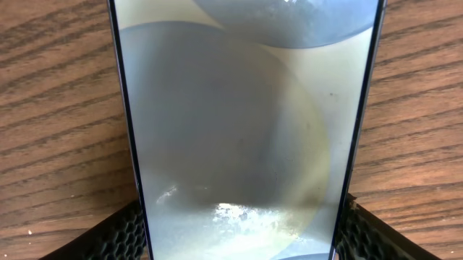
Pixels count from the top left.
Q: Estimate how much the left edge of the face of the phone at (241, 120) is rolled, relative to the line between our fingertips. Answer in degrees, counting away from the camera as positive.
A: 1
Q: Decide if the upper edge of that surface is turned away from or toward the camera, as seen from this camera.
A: toward the camera
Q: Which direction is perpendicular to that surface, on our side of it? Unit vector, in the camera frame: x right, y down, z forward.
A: x=-0.02, y=0.33, z=-0.94
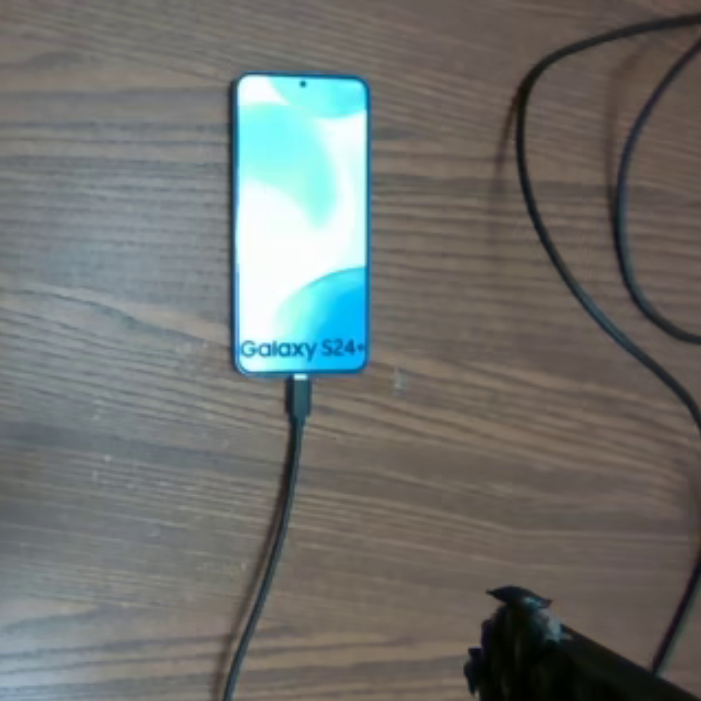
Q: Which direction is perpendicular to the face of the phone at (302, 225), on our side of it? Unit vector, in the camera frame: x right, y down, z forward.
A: x=0.46, y=0.01, z=-0.89
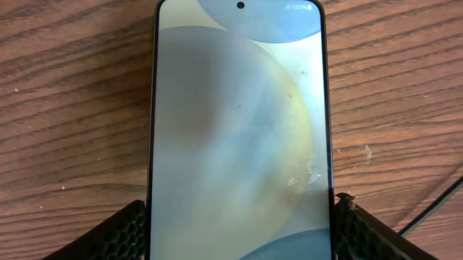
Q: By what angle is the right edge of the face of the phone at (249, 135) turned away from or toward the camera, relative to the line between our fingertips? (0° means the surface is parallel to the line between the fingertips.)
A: 2° away from the camera
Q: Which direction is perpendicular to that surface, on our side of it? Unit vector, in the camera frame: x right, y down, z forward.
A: x=0.03, y=-0.09, z=-1.00
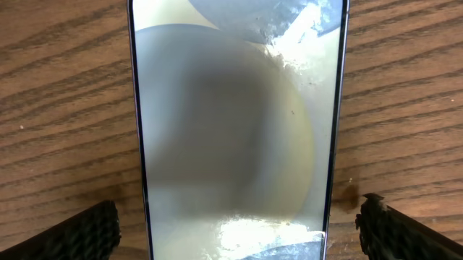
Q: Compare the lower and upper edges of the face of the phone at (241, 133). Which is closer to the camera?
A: the upper edge
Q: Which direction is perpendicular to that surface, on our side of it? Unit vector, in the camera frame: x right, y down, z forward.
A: x=-0.03, y=0.22, z=-0.97
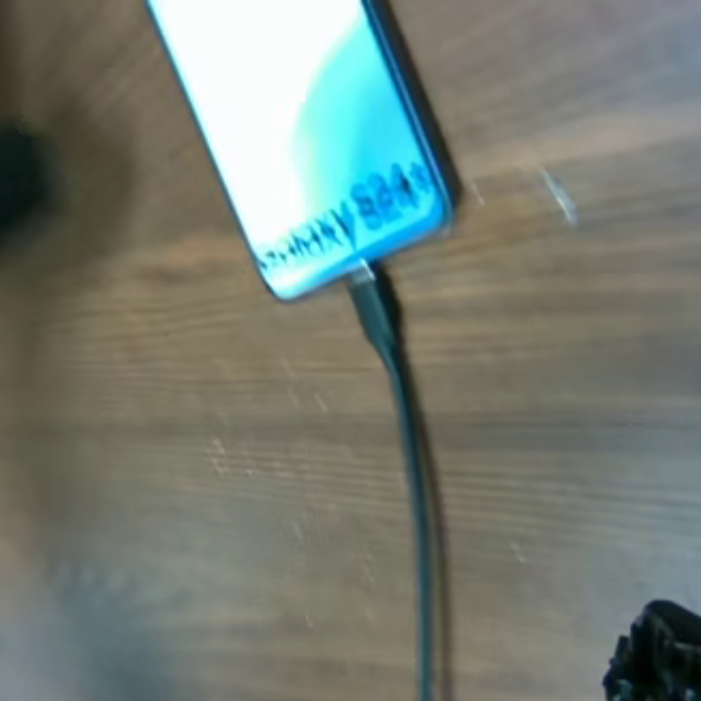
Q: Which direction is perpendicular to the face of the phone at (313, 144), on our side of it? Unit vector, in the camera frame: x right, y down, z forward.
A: x=-0.61, y=0.28, z=-0.74
